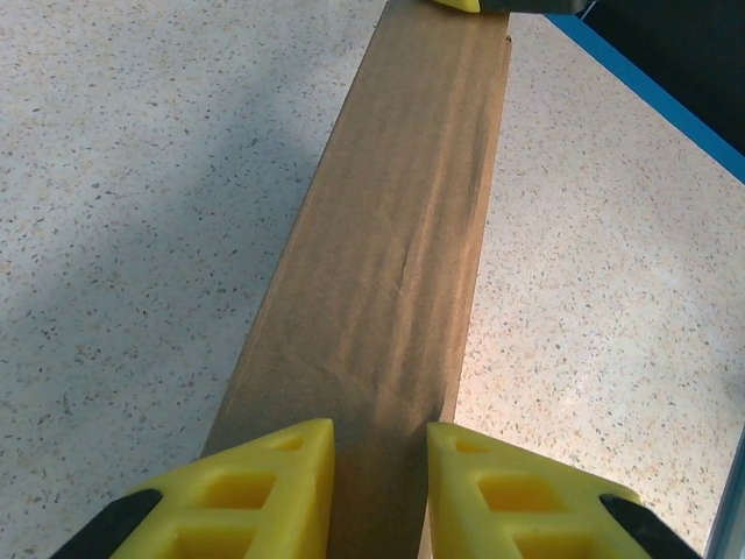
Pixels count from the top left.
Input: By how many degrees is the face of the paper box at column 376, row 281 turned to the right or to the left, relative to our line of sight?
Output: to the right by 2°
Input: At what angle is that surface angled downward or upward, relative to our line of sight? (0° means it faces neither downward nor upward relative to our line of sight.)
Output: upward by 29°
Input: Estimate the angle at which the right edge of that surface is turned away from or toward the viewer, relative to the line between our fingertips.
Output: away from the viewer by 2°
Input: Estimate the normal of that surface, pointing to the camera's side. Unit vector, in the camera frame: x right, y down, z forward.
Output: [0.02, -0.49, -0.87]
